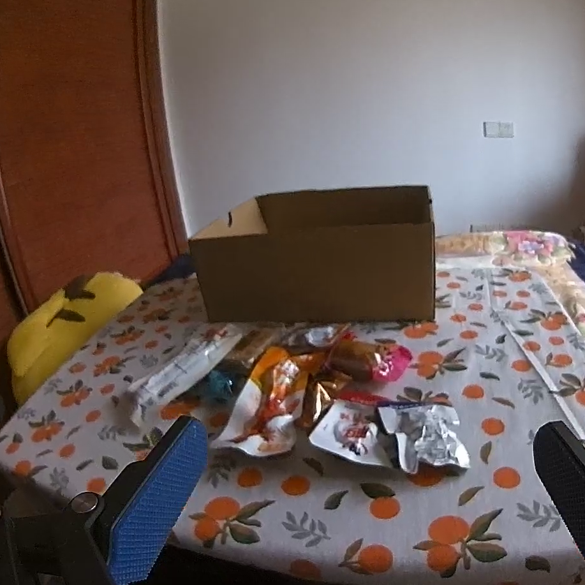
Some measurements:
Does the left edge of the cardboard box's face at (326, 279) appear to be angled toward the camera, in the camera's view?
no
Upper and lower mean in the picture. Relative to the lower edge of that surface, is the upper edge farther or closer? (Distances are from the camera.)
closer
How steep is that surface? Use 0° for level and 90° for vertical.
87°
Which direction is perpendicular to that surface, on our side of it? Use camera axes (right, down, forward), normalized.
[-0.27, 0.48, -0.84]
